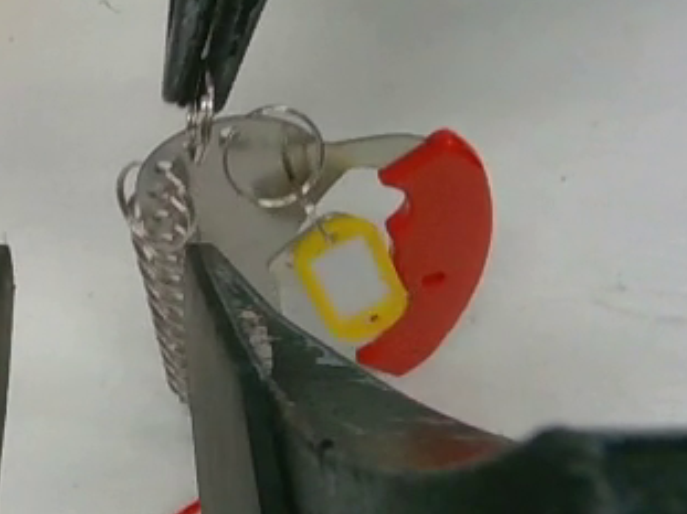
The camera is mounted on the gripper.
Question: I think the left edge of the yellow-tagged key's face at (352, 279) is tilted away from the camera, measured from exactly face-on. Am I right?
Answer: No

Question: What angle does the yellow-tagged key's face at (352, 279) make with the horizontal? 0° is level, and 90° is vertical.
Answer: 67°

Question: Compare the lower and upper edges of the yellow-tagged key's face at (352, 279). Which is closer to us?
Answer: Upper

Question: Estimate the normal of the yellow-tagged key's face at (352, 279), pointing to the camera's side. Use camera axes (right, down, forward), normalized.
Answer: (0.50, 0.42, -0.76)

